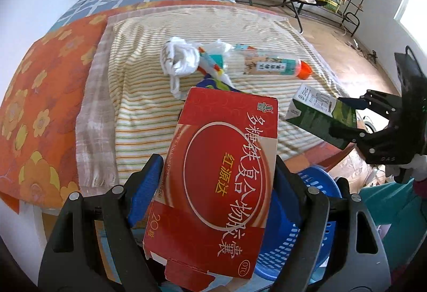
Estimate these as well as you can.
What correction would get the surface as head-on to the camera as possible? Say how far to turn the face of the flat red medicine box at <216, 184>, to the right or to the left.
turn it to the right by 7 degrees

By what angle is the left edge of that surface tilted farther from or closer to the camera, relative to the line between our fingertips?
farther from the camera by 8 degrees

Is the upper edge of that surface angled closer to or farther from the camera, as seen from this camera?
farther from the camera

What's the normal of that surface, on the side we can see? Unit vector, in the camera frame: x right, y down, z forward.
(-0.14, -0.37, -0.92)

